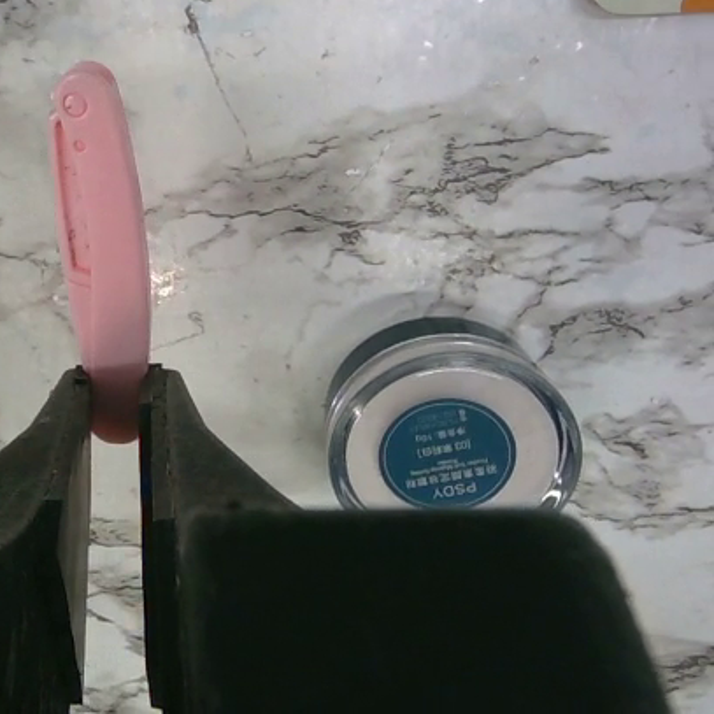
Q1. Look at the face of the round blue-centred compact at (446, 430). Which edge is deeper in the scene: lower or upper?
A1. Lower.

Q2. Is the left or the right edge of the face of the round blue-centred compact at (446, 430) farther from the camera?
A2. Right.

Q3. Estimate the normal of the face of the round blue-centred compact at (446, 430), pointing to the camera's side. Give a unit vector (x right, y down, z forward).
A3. [0.08, 0.39, -0.92]

